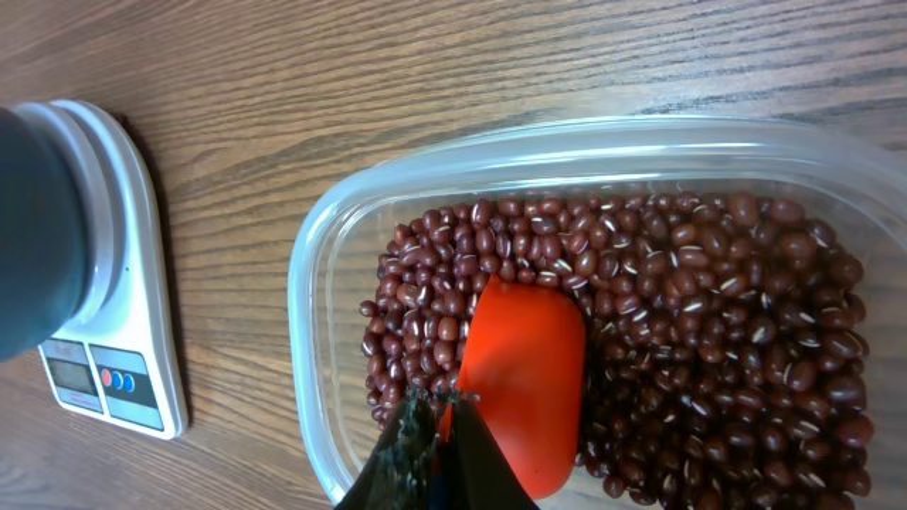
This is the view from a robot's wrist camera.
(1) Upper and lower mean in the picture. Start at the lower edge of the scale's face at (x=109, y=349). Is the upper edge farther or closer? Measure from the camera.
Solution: closer
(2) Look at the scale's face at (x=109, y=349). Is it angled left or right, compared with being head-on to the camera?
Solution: left
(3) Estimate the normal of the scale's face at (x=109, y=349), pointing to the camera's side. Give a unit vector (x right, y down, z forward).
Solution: [-0.44, 0.21, -0.87]
